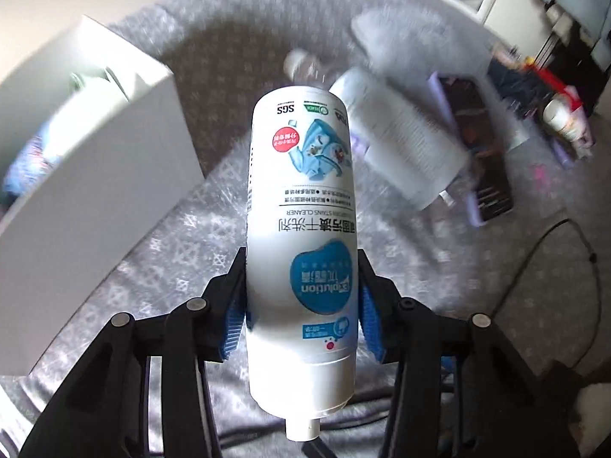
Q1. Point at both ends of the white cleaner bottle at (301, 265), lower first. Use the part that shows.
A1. (301, 440) and (301, 86)

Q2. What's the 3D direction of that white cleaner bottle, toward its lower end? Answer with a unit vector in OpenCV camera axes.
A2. [0.00, 0.99, -0.10]

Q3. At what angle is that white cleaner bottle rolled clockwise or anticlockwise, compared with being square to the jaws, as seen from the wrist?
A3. 0 degrees

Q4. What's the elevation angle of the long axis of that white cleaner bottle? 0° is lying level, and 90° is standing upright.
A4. 12 degrees

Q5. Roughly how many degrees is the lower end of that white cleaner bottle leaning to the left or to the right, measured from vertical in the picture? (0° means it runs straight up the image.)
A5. 0 degrees

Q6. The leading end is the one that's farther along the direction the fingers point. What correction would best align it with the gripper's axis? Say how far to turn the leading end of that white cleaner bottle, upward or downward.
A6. turn it downward by 60 degrees

